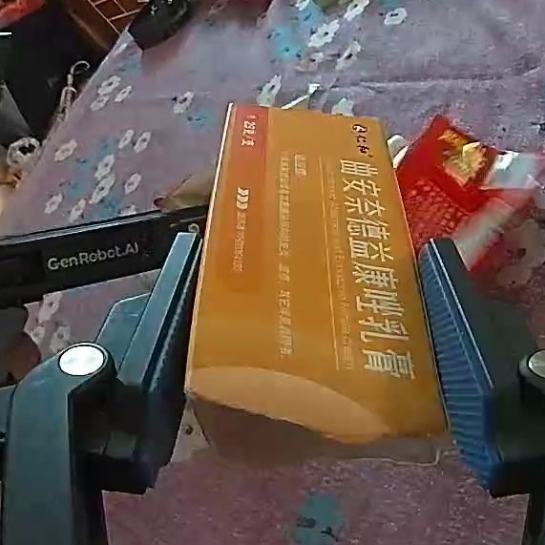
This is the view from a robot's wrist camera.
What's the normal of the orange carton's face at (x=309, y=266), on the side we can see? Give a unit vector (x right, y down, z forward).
[0.15, -0.69, -0.71]

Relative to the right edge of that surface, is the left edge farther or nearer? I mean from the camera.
nearer

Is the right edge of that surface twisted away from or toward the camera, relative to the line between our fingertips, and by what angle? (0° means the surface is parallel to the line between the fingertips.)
11° away from the camera

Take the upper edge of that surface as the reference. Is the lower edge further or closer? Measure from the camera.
closer

